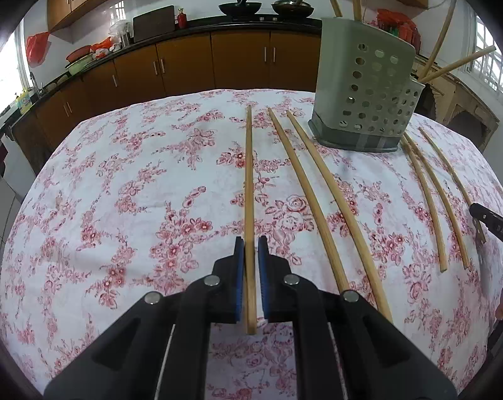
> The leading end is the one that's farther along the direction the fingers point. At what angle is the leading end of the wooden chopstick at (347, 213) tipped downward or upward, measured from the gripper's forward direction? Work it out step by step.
Ends: upper (286, 110); lower (387, 324)
Axis, lower to upper (right, down, forward): (-0.17, -0.79, 0.59)
Fingers: (-0.01, -0.28, 0.96)
Result: Up by 37°.
